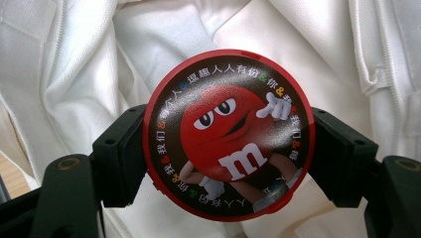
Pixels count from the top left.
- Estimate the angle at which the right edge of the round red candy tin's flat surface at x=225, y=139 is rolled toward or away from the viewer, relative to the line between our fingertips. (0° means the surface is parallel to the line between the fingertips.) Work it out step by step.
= Normal (right, down, forward): x=0.01, y=0.01, z=-1.00
Line between the fingertips: x=1.00, y=0.00, z=0.00
Result: 0°
